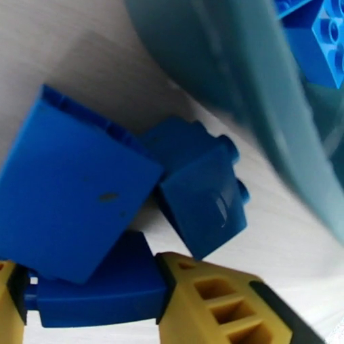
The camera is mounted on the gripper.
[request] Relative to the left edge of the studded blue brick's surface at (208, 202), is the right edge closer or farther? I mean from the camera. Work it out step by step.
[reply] Normal (right, down, forward): x=0.41, y=0.35, z=-0.84
Result: Farther
